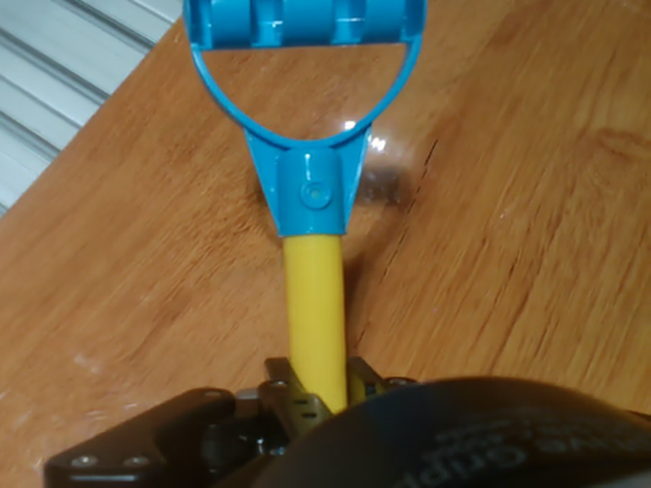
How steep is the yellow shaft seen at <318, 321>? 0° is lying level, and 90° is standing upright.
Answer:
20 degrees
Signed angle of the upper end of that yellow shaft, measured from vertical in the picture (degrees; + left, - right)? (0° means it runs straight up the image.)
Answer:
4
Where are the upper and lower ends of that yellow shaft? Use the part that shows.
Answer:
<311, 234> and <325, 412>
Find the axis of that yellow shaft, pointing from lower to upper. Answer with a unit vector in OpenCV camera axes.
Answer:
(-0.07, -1.00, 0.04)
